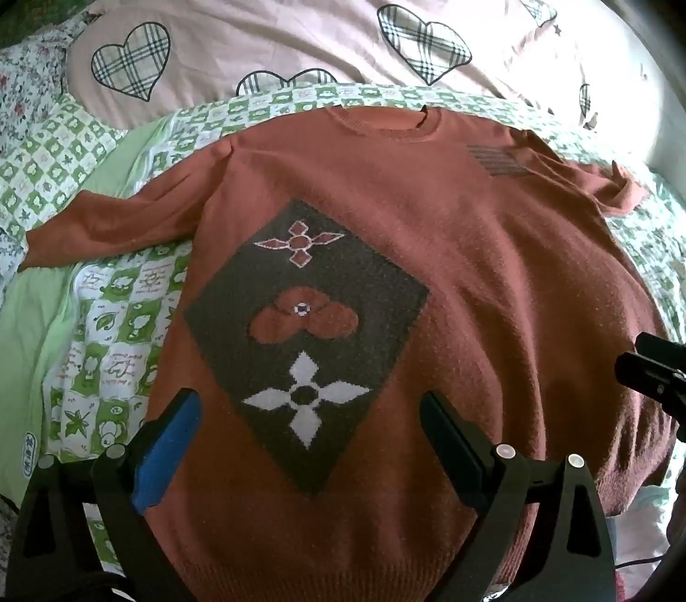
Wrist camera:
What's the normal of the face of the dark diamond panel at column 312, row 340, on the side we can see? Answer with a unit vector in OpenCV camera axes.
x=0.01, y=-0.61, z=-0.79
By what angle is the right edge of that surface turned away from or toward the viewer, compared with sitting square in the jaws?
6 degrees toward.
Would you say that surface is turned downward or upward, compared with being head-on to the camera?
Up.
